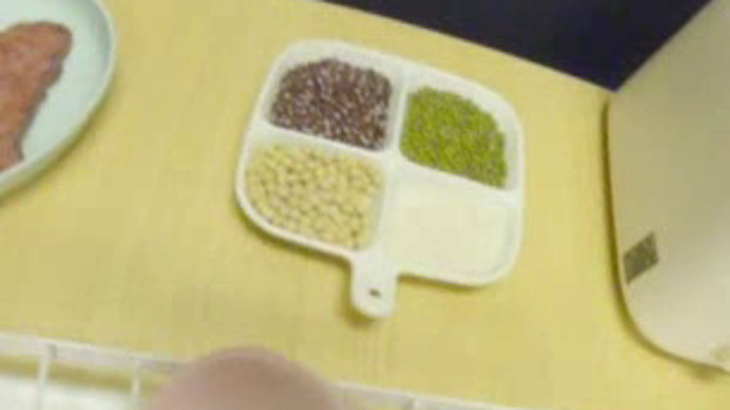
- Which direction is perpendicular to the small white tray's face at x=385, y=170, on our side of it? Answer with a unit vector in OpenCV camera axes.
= (0.30, -0.56, -0.77)
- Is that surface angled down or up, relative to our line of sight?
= Up.
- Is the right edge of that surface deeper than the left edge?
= Yes.
